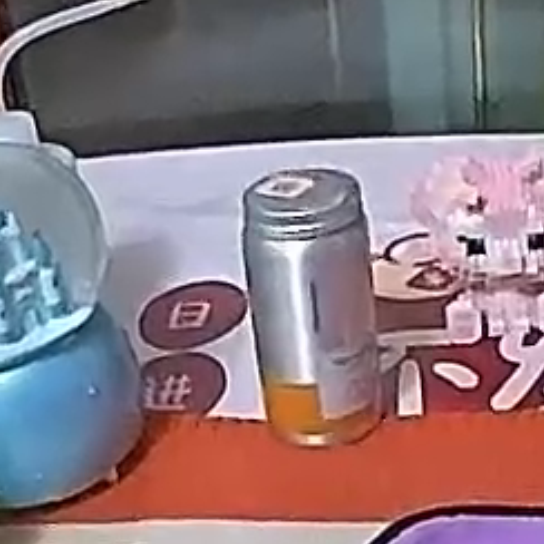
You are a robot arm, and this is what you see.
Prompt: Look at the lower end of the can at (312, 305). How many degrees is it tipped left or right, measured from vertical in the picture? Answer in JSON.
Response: {"direction": "right", "degrees": 5}

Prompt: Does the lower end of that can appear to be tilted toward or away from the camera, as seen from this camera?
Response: away

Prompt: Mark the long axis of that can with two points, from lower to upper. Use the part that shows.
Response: (325, 444) and (301, 166)

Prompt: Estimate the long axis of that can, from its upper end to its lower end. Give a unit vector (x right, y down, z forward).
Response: x=0.10, y=0.92, z=0.37

